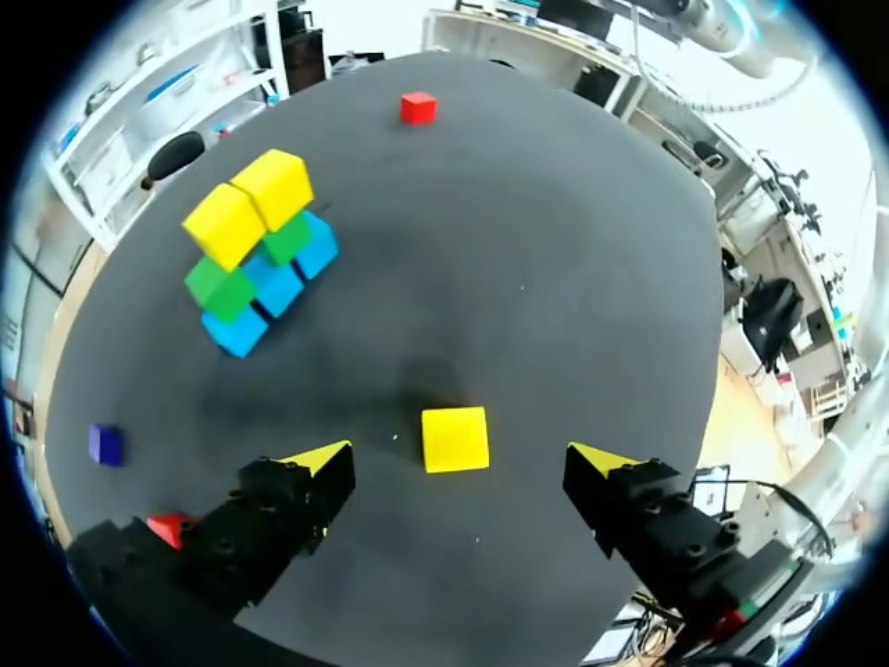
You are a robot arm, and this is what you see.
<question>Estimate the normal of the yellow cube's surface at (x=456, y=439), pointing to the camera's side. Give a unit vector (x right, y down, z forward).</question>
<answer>[0.03, -0.32, -0.95]</answer>
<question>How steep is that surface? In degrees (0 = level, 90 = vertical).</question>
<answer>5 deg</answer>
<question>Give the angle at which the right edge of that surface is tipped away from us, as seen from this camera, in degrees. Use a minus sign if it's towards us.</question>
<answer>4</answer>
